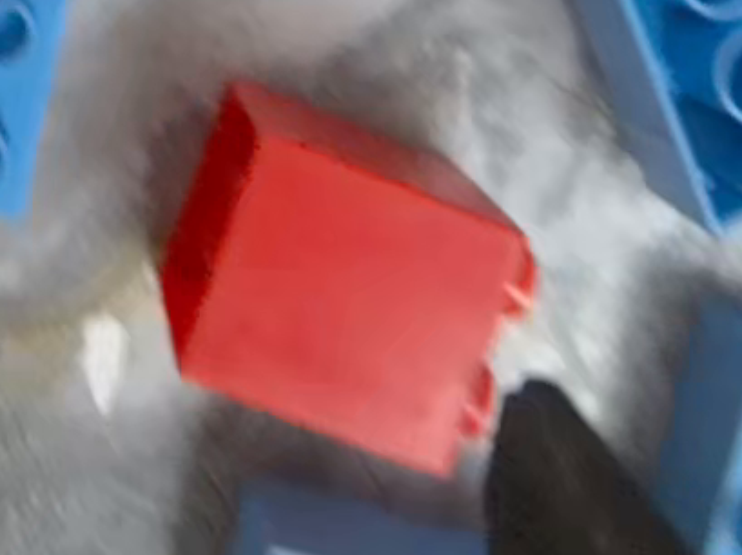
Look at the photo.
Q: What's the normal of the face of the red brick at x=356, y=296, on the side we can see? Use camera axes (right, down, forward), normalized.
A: (0.22, 0.36, -0.90)
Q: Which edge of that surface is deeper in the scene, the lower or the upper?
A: Lower
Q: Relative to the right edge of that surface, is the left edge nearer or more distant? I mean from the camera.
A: Nearer
